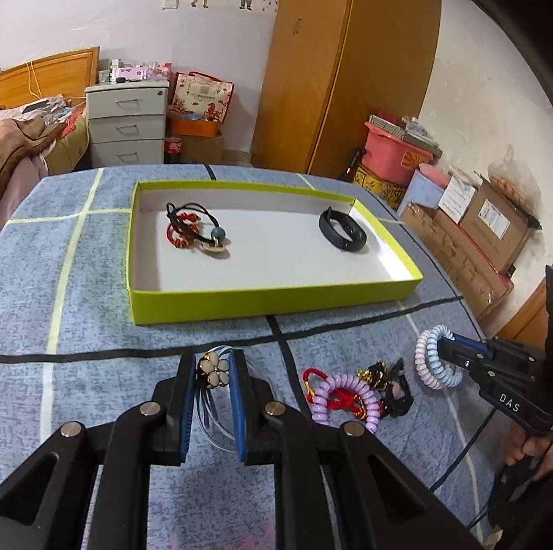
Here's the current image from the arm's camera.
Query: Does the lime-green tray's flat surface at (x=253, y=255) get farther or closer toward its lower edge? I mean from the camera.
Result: closer
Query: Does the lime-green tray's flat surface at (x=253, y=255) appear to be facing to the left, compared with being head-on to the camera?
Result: nope
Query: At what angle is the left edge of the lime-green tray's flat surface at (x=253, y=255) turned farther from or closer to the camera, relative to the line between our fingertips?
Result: closer to the camera by 6 deg
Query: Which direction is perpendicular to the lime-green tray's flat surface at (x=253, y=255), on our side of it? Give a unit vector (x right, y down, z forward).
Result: [0.30, -0.69, -0.66]
